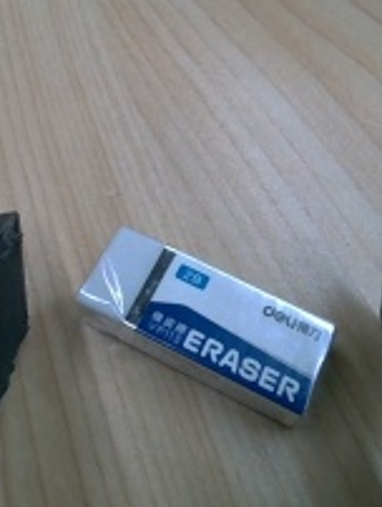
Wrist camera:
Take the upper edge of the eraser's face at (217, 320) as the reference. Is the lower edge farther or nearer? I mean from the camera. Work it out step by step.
Normal (right, down, forward): [0.05, -0.39, -0.92]
Result: Nearer

